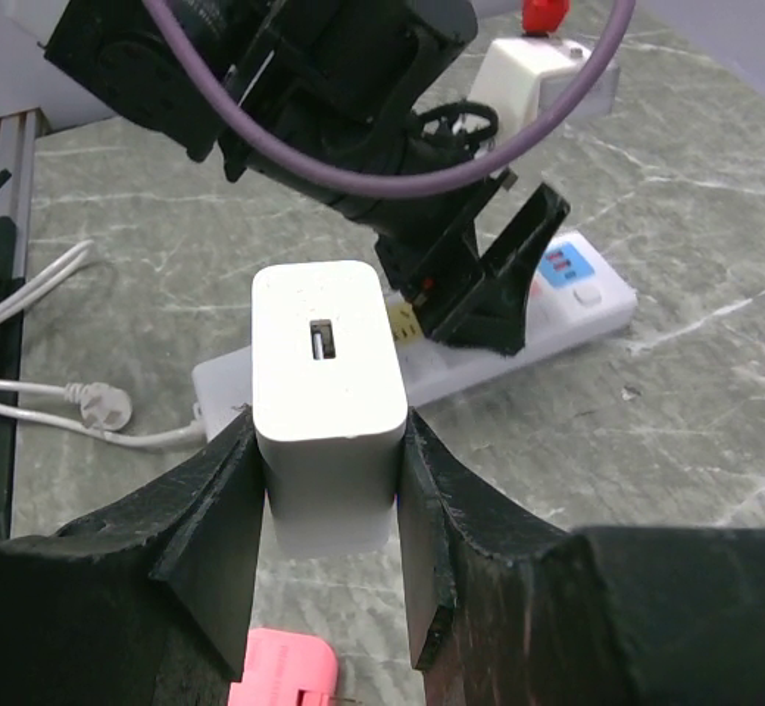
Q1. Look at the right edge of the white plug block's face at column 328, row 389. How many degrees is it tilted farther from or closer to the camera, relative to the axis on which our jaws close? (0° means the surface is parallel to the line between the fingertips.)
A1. farther from the camera by 1°

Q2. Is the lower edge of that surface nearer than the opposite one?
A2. yes

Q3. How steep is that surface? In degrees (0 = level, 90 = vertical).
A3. 10°

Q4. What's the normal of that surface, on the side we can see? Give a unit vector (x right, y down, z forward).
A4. [0.05, -0.66, -0.75]

